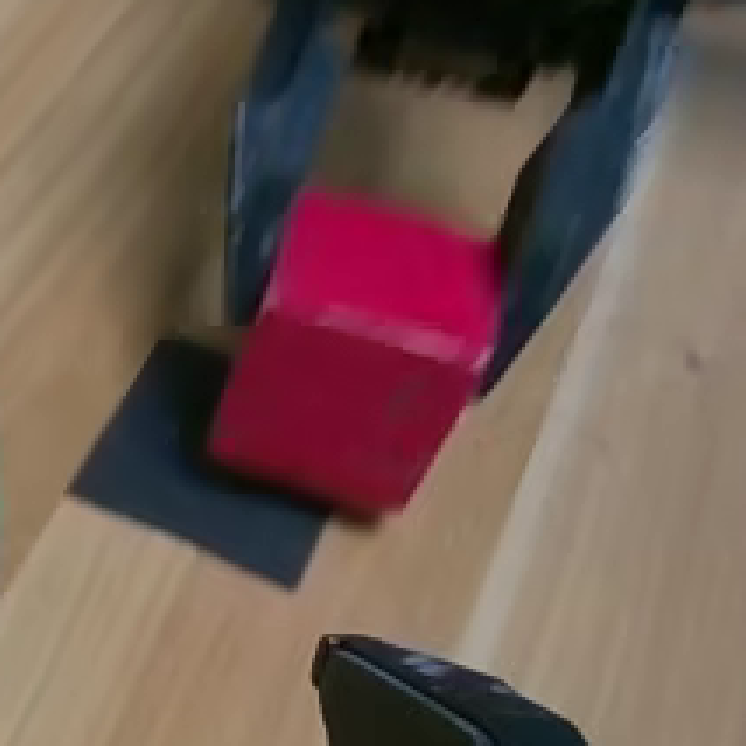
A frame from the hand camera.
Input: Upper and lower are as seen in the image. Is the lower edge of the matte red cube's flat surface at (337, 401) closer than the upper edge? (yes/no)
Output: No
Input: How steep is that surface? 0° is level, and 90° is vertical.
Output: 90°
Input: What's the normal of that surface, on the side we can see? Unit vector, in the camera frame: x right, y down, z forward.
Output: (-0.17, 0.62, -0.76)
